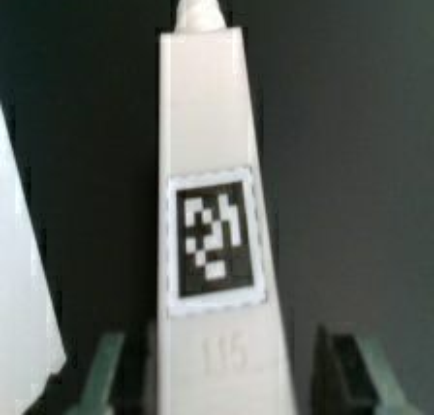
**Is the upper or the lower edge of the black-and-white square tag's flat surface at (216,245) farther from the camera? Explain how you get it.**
Normal (right, down, forward): x=0.00, y=-0.59, z=-0.81
Result: the upper edge

